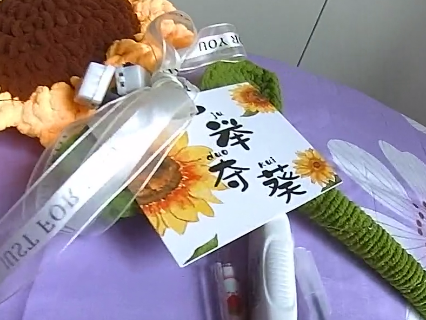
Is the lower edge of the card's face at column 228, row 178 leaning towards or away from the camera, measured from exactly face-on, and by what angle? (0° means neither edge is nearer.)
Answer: 38 degrees towards
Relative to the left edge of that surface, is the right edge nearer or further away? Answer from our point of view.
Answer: further away
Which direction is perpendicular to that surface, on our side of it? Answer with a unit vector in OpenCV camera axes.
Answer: x=0.25, y=-0.63, z=-0.73
